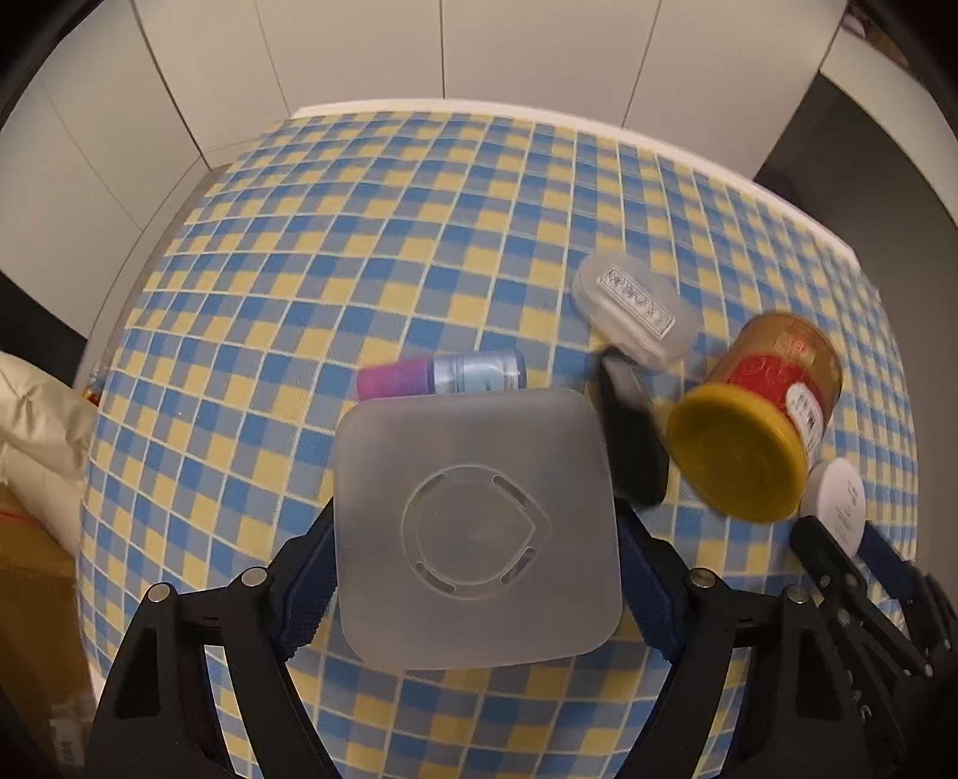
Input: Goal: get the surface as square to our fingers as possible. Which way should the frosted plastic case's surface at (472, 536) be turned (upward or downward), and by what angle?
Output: Turn it 32° down
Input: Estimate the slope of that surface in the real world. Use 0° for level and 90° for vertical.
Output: 1°
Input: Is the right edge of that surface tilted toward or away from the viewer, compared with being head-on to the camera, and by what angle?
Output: 1° away
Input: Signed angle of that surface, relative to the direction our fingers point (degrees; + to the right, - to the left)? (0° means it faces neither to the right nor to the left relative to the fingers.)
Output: 0
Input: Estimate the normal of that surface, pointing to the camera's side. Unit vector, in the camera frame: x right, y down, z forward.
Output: x=0.03, y=-0.33, z=-0.94
